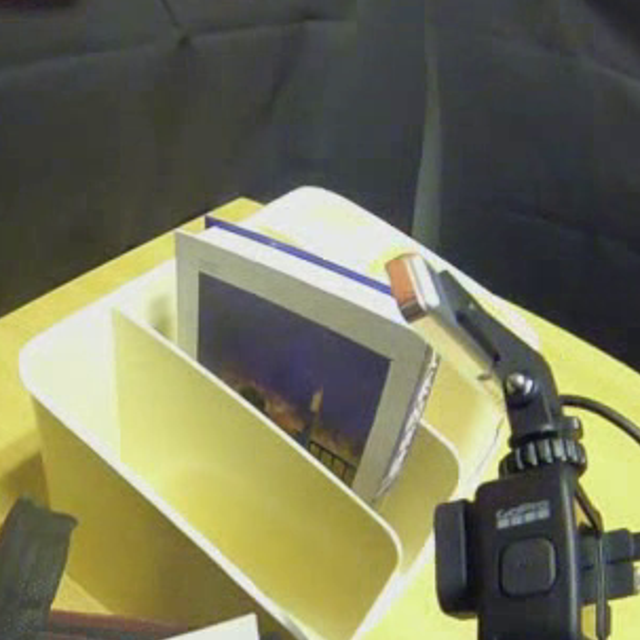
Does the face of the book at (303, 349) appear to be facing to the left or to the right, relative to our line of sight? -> To the left.
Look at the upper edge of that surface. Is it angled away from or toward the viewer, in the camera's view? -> Toward the viewer.
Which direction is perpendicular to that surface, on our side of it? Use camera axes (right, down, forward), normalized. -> (-0.52, 0.40, -0.75)
